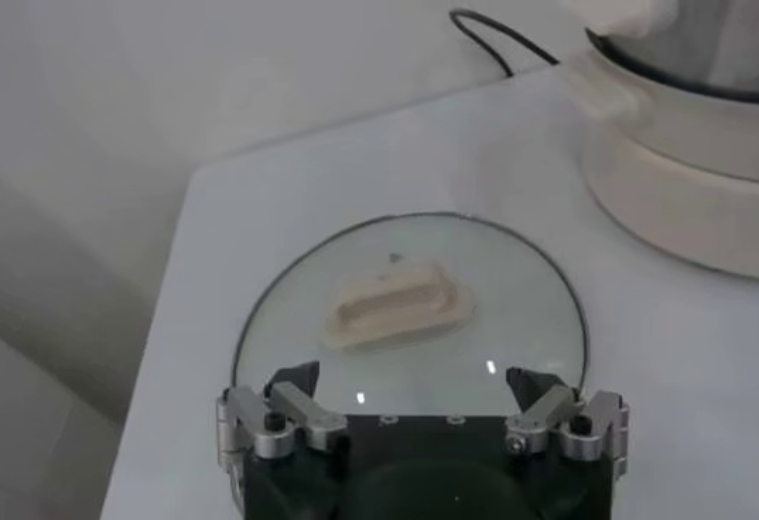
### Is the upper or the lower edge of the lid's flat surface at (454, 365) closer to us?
Lower

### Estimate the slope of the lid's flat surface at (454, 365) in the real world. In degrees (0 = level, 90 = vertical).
0 degrees

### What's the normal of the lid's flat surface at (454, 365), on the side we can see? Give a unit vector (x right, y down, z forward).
(-0.22, -0.67, -0.71)

